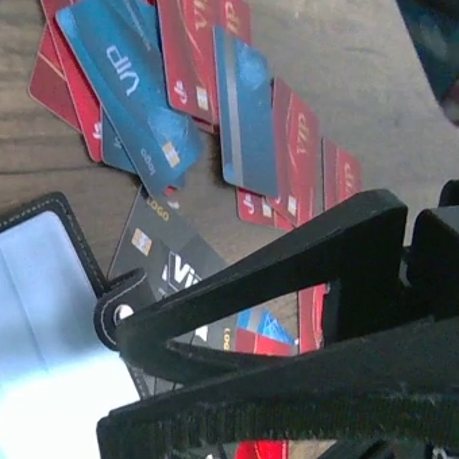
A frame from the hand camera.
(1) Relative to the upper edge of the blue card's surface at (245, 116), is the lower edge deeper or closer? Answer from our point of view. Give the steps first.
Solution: Normal (right, down, forward): [0.83, -0.21, -0.51]
Result: Closer
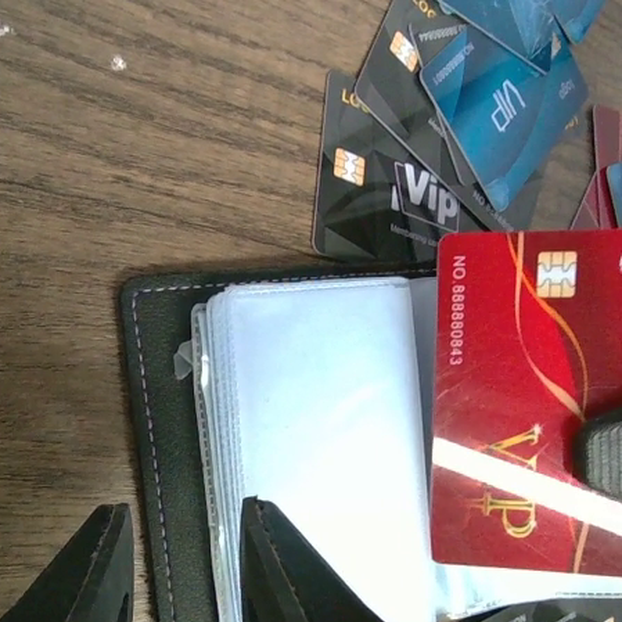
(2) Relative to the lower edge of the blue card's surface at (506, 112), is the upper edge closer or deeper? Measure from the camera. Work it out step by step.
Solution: Normal (right, down, forward): [0.64, -0.11, -0.76]
Result: Deeper
